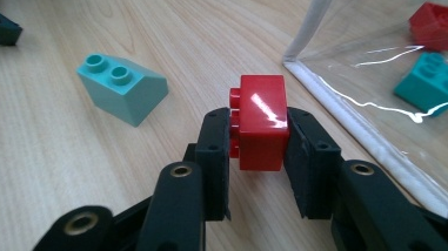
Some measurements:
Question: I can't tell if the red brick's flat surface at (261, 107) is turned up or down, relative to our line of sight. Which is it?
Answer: Up.

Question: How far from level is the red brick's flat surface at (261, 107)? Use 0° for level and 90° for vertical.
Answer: 8°.

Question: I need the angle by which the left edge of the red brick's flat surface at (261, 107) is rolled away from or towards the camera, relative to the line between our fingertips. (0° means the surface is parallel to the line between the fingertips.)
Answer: Towards by 1°.

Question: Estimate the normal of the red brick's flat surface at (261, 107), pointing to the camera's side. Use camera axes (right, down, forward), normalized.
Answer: (-0.02, -0.45, -0.89)

